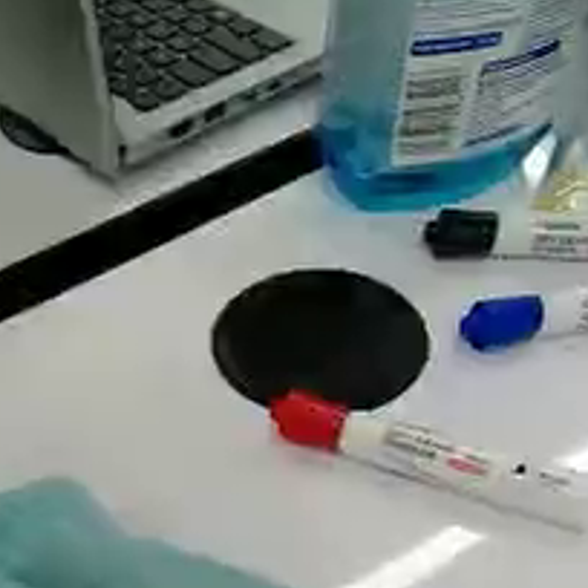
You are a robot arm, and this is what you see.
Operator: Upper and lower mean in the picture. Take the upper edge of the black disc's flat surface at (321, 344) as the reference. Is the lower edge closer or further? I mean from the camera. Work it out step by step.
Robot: Normal (right, down, forward): (0.07, -0.80, -0.60)
Result: closer
